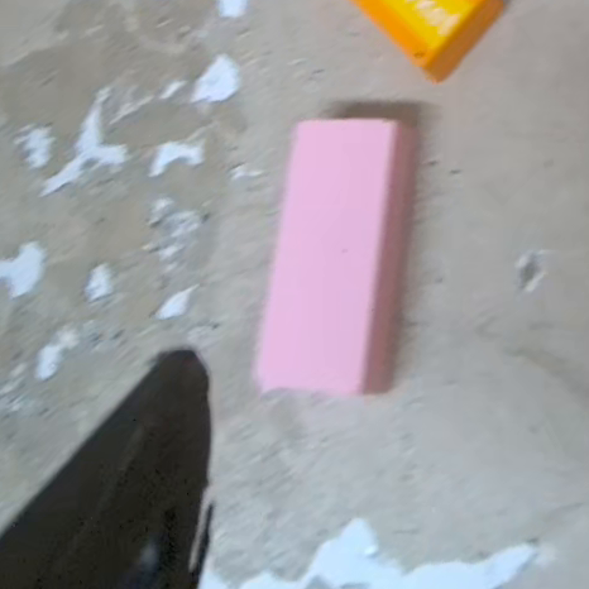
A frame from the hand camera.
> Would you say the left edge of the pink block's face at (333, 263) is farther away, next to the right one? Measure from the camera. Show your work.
Normal (right, down, forward): (-0.49, -0.12, -0.87)
Result: yep
